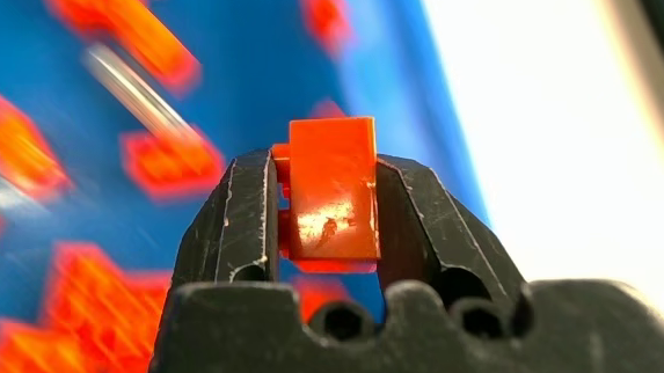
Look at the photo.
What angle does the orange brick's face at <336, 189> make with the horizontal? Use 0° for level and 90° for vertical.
21°
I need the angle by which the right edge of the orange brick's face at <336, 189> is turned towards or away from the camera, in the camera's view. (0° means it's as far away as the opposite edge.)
towards the camera by 3°
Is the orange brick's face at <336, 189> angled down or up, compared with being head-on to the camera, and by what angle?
up by 13°
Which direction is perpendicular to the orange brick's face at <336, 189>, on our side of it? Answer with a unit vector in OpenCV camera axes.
(-0.07, -0.22, -0.97)
